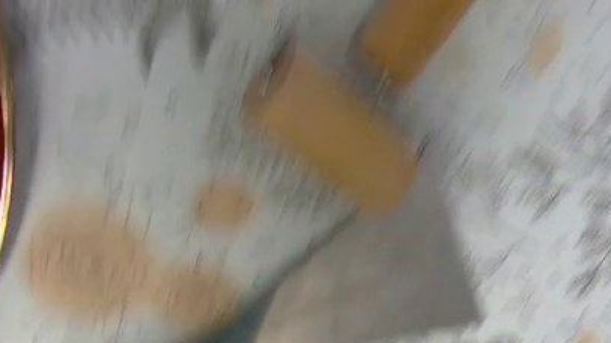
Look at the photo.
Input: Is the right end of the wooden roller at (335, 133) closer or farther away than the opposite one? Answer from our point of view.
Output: farther away
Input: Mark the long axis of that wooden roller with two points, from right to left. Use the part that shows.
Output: (404, 194) and (260, 68)
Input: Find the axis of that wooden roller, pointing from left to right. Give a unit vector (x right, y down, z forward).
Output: x=0.73, y=0.56, z=0.40
